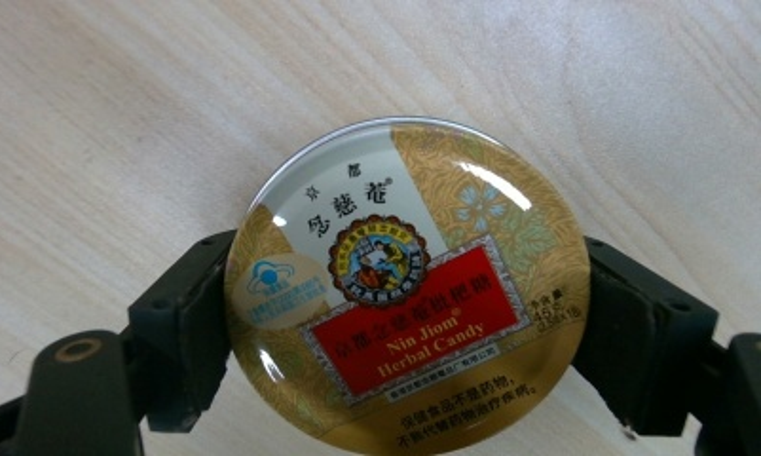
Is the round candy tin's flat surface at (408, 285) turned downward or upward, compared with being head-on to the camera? down
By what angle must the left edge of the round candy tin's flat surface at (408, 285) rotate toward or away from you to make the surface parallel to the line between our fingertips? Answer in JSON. {"turn": "none", "degrees": 0}
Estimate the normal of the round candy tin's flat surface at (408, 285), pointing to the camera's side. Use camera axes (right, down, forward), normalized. [0.05, 0.25, -0.97]
